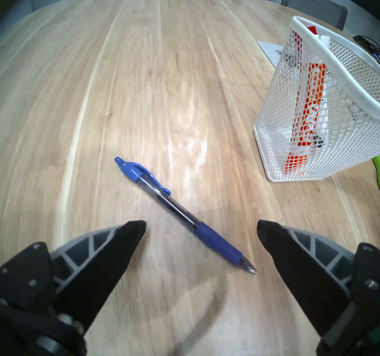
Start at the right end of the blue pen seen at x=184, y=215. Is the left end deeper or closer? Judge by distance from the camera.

Deeper.

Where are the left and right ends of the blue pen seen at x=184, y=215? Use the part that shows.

x=117, y=156 and x=255, y=274

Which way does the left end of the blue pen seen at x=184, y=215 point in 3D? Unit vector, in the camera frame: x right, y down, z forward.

x=-0.75, y=-0.61, z=0.24

